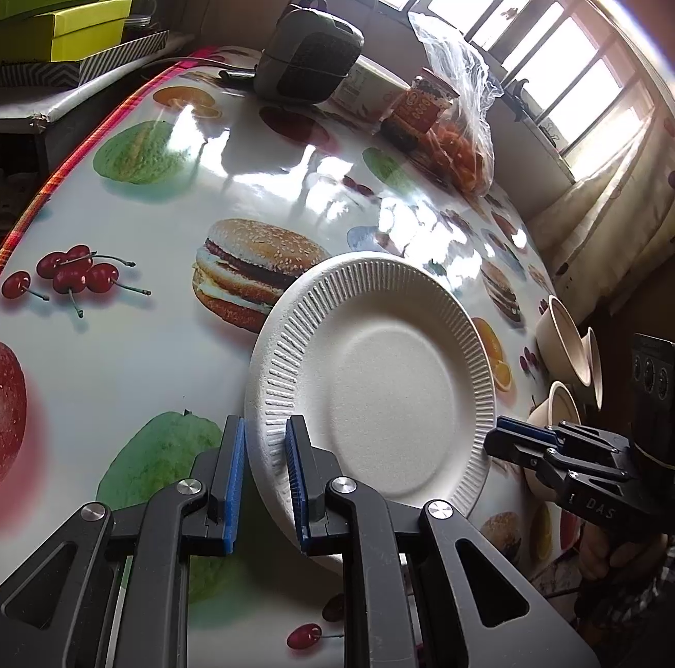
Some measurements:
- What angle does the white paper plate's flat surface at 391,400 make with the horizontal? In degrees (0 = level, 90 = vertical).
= 7 deg
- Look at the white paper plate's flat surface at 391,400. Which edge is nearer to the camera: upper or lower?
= lower
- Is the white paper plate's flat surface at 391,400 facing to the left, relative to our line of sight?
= no
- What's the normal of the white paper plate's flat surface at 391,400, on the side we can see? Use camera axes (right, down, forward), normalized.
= (0.52, -0.29, -0.80)
